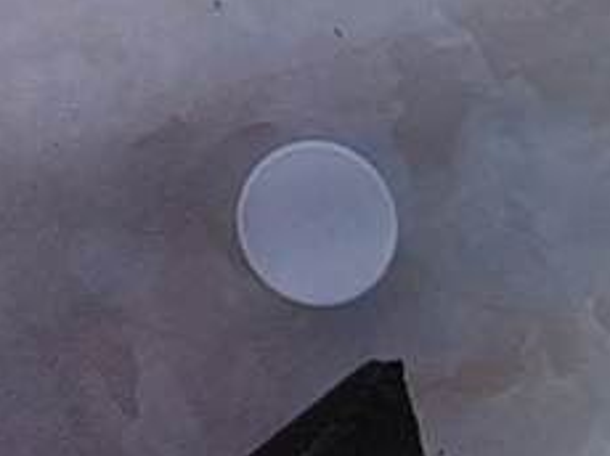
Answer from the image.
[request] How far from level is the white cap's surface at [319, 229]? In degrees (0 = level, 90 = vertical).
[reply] 3 degrees.
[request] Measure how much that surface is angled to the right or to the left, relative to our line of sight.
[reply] 4 degrees left.
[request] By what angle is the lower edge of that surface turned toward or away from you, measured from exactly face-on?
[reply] 7 degrees toward.
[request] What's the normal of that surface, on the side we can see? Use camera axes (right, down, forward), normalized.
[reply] (-0.08, -0.12, -0.99)
